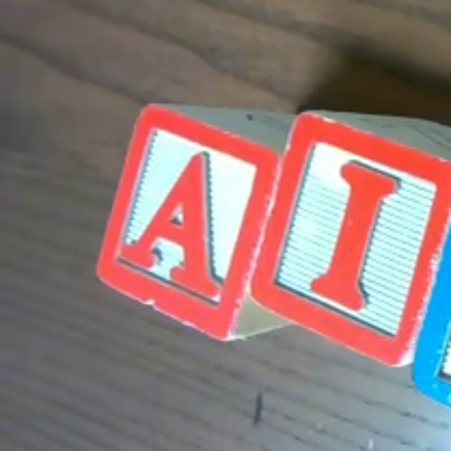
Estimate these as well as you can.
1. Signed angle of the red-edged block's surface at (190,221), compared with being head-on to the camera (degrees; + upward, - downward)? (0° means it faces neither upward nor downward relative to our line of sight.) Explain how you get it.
Normal (right, down, forward): x=-0.74, y=0.01, z=-0.67
Result: 0
